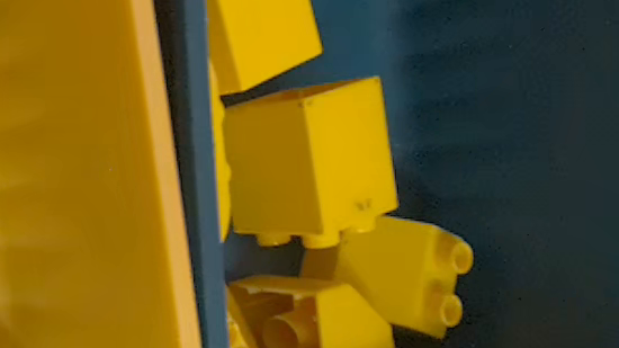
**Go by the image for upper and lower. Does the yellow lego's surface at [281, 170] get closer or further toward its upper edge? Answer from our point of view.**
Closer.

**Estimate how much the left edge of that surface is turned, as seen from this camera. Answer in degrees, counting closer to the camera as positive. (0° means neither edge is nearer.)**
-38

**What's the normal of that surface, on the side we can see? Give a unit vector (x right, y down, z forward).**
x=-0.58, y=0.25, z=-0.78

